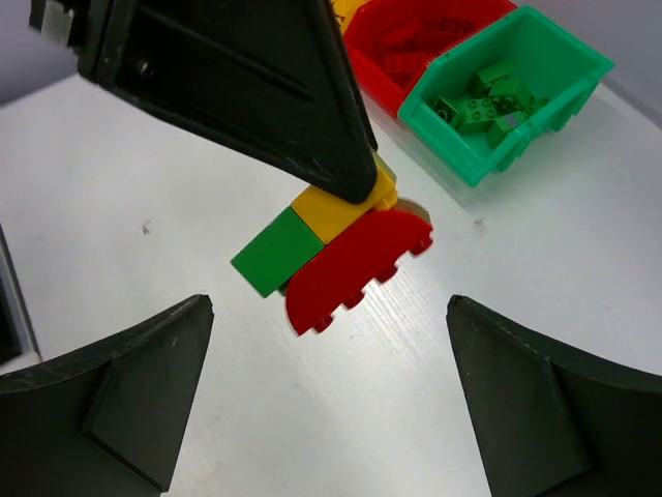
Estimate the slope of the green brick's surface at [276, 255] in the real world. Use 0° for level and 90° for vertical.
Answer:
38°.
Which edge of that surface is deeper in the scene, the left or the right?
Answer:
Left.
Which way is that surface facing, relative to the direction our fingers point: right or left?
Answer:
Left.
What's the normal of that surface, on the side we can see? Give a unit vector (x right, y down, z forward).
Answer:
(-0.21, 0.20, -0.96)
